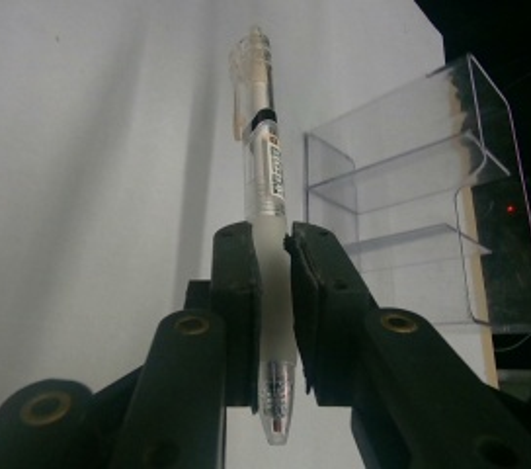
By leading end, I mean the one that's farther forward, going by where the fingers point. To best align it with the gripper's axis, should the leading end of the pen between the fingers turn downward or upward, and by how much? turn it 44° down
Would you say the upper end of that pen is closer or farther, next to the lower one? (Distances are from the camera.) farther
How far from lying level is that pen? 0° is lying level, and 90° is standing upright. 10°
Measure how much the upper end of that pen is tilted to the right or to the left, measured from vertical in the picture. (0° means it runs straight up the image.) 5° left
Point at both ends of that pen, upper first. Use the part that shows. (250, 28) and (286, 444)
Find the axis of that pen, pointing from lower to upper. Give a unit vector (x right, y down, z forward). [-0.07, -0.89, 0.46]
